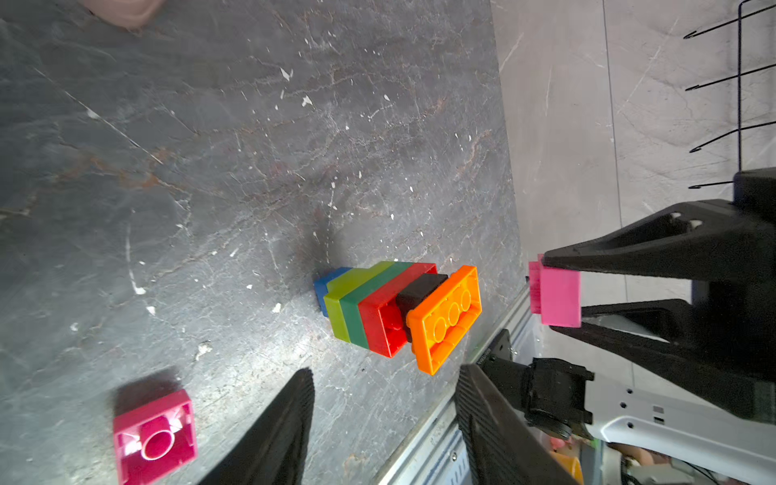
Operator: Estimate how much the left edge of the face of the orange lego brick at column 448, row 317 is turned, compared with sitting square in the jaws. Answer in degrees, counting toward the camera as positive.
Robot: 46
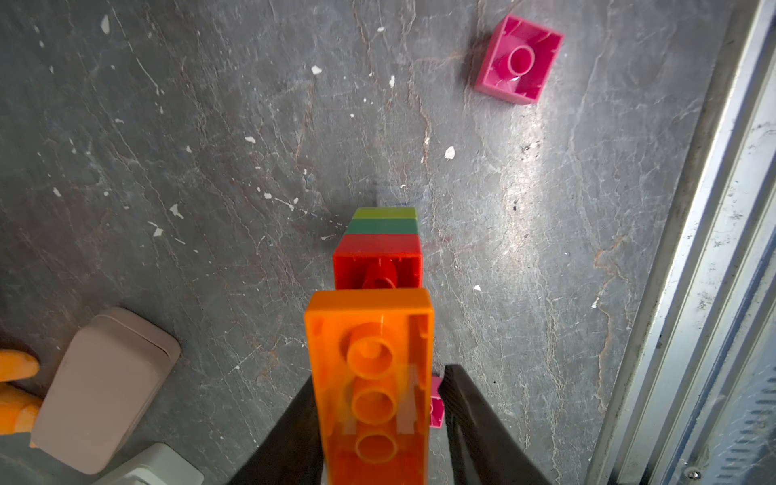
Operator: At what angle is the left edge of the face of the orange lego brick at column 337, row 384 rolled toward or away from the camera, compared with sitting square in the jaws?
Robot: toward the camera by 4°
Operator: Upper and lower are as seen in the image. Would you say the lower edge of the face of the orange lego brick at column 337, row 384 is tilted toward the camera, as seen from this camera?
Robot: no
